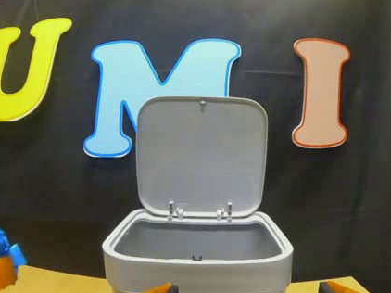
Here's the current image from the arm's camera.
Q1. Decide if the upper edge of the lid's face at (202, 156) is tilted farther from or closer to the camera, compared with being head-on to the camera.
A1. Closer

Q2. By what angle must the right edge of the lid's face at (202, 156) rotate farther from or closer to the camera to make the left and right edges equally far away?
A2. Turn it 1 degree farther from the camera

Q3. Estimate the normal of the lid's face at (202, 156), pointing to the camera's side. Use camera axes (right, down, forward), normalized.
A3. x=-0.04, y=0.18, z=-0.98

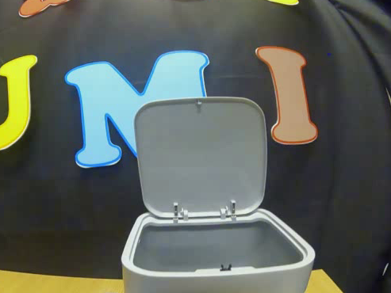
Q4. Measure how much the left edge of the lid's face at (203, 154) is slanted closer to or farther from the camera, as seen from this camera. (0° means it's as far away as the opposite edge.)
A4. 7 degrees closer

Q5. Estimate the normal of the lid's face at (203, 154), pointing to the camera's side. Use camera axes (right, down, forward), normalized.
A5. x=0.10, y=0.16, z=-0.98

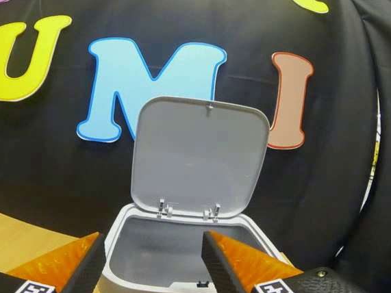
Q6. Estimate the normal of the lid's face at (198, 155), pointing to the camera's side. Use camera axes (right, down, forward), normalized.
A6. x=0.09, y=0.29, z=-0.95

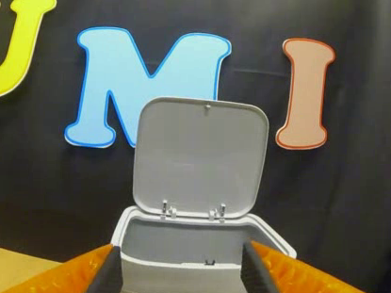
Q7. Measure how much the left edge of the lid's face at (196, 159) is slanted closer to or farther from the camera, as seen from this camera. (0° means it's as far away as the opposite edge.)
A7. 5 degrees closer

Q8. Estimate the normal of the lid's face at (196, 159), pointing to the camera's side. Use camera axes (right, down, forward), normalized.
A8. x=0.08, y=0.25, z=-0.96

